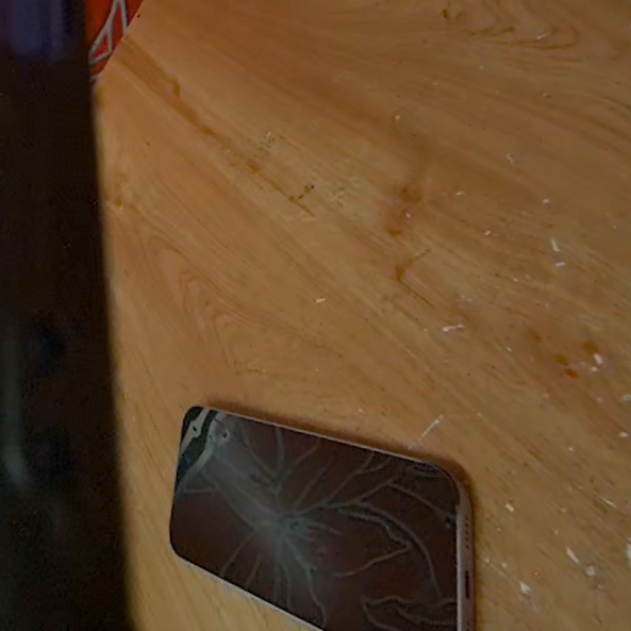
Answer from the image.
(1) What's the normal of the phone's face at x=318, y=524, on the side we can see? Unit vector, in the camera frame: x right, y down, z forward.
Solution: [-0.62, -0.29, -0.73]
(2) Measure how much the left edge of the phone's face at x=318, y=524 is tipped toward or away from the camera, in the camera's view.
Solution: Away from the camera by 39°.
